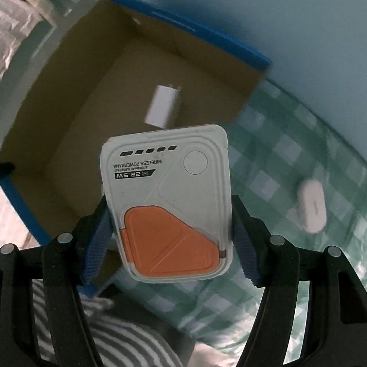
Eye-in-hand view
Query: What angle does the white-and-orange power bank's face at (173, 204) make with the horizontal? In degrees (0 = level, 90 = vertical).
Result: 13°
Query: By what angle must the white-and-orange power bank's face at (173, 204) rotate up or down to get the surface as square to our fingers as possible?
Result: turn it 13° down
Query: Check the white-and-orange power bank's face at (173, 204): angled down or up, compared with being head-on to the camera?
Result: down
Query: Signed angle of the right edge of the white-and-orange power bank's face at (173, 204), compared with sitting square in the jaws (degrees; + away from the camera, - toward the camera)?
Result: -2
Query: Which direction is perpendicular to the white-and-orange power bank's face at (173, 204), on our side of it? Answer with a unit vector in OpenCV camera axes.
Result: [0.02, 0.21, -0.98]
